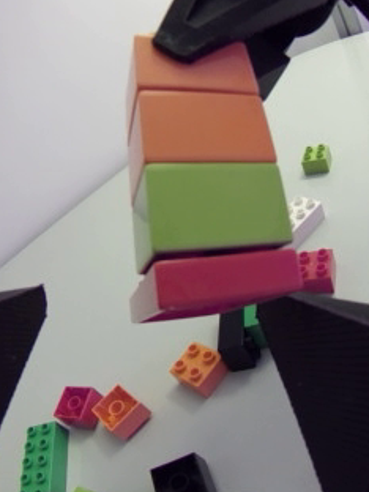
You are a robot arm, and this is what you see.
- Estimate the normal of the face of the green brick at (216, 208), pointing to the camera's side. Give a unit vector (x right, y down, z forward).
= (0.19, -0.21, -0.96)
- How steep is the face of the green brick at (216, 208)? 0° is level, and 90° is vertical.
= 53 deg
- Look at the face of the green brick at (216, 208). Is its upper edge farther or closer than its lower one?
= farther
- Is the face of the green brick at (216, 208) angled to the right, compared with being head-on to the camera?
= yes
